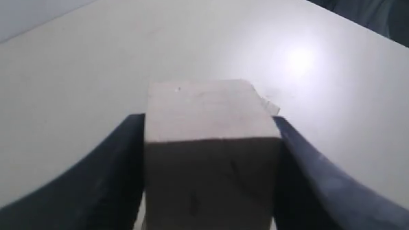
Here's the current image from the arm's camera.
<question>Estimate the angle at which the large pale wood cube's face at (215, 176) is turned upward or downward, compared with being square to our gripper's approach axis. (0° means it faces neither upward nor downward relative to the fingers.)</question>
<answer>0°</answer>
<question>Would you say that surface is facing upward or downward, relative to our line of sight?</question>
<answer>down</answer>
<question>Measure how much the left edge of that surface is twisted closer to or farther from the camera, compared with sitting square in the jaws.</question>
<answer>7° closer</answer>
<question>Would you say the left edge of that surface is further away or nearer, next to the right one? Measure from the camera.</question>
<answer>nearer</answer>
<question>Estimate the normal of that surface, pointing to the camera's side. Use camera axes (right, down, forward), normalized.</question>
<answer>[0.11, 0.52, -0.85]</answer>
